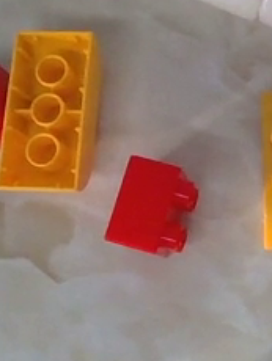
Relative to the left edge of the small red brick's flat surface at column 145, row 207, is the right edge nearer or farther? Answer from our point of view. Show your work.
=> Normal (right, down, forward): [-0.19, -0.16, -0.97]
Result: Nearer
